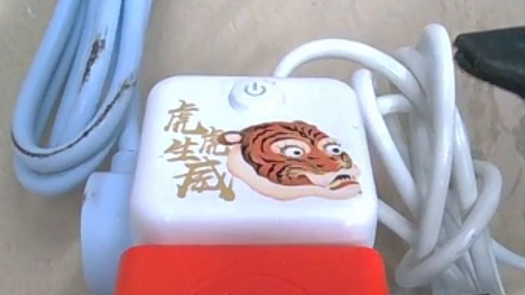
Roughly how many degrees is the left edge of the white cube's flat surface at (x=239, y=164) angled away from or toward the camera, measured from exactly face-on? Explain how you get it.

Normal (right, down, forward): x=0.02, y=-0.75, z=-0.66
Result: 0°

